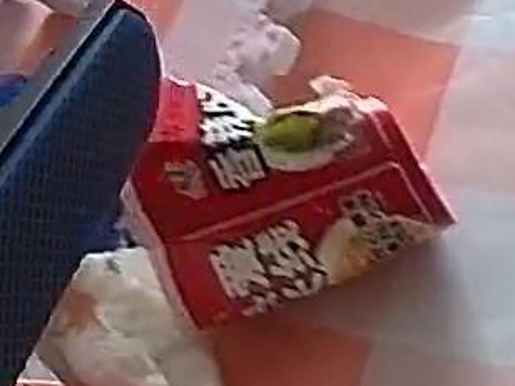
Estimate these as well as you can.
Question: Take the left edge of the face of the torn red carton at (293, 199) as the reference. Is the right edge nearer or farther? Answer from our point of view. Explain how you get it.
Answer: Normal (right, down, forward): [-0.21, 0.35, -0.91]
Result: Nearer

